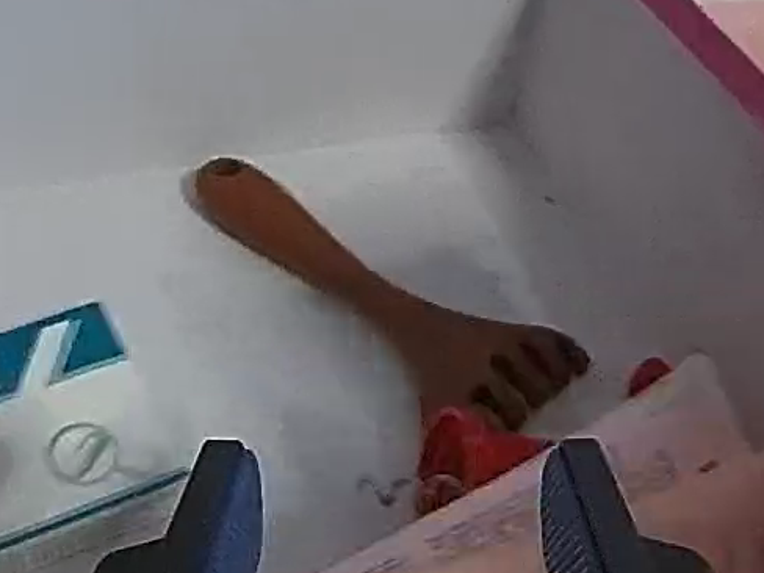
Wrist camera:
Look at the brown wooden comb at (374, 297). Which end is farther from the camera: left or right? the left end
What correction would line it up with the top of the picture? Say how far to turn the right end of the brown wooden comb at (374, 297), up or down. turn it up by 35 deg
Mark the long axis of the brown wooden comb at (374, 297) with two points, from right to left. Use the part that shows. (555, 420) and (196, 171)
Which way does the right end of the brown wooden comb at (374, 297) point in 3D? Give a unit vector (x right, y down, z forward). (0.76, 0.52, -0.38)
